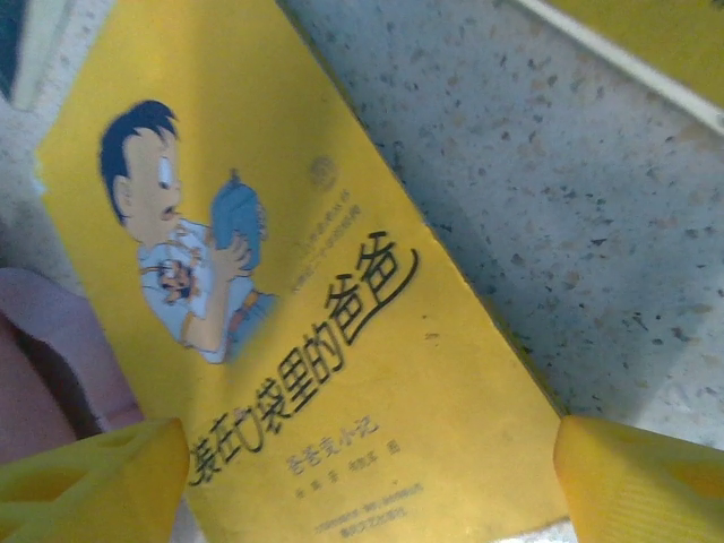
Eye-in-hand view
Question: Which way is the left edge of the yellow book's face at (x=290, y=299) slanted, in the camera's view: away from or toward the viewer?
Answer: away

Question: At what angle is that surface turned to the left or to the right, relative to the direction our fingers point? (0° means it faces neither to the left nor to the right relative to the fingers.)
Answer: left by 30 degrees

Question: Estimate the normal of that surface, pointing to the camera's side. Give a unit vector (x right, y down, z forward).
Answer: x=-0.49, y=0.12, z=-0.86

